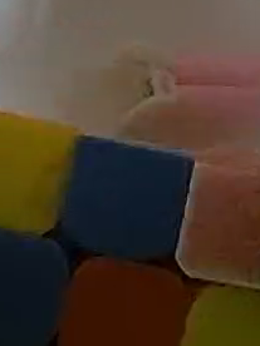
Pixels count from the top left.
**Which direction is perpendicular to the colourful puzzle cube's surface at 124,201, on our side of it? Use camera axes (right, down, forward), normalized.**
[0.00, -0.15, -0.99]

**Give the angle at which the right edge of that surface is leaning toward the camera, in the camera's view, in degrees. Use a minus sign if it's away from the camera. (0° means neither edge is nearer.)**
0

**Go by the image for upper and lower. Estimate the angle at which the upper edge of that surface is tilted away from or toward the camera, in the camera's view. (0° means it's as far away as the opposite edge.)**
Away by 6 degrees

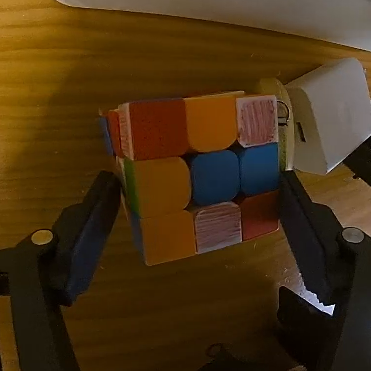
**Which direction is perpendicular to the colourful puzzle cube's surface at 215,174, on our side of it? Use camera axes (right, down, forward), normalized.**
[0.36, 0.24, -0.90]

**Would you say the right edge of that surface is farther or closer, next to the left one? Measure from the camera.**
Farther

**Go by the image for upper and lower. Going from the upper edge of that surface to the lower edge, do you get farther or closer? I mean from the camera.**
Farther

